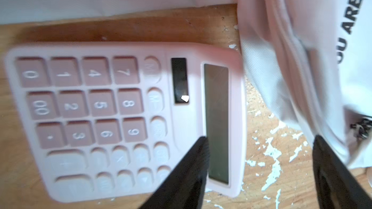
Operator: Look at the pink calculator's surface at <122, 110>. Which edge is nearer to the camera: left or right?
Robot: Right
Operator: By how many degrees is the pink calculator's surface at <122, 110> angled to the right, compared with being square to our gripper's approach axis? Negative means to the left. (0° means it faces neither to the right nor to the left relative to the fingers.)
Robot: 8
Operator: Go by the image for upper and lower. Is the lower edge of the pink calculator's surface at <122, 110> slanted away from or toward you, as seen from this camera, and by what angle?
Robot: Away by 36 degrees
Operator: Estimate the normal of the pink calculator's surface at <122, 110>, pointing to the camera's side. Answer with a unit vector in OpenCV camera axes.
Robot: (-0.19, 0.54, -0.82)
